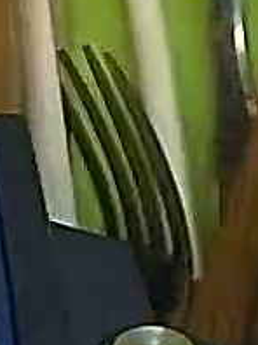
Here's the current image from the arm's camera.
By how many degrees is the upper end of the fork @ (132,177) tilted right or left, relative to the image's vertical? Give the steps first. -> Ends: upper (80,42); lower (183,312)
Result: 21 degrees left
